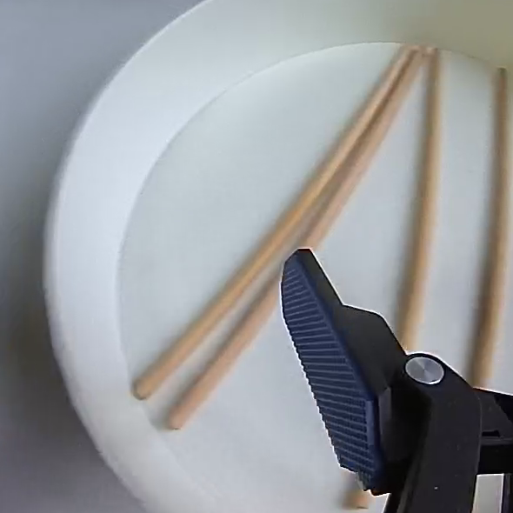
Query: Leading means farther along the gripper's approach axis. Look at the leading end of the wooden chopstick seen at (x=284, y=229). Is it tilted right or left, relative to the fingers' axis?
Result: Right
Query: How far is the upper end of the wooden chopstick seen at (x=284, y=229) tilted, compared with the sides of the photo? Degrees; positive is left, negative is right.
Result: -38
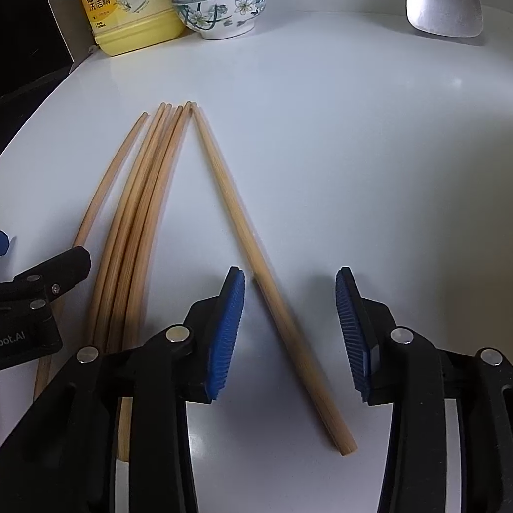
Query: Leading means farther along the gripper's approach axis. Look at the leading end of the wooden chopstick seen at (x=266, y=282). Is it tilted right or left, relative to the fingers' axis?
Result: Left
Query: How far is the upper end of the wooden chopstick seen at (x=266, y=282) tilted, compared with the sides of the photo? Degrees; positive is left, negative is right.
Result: 24
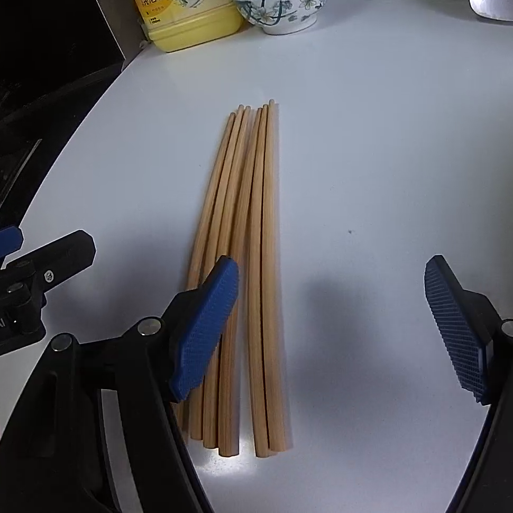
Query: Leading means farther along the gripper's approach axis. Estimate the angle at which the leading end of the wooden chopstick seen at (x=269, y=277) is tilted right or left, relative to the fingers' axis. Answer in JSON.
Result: {"direction": "left", "degrees": 8}
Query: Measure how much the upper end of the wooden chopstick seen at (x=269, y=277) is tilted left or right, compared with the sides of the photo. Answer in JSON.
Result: {"direction": "left", "degrees": 1}
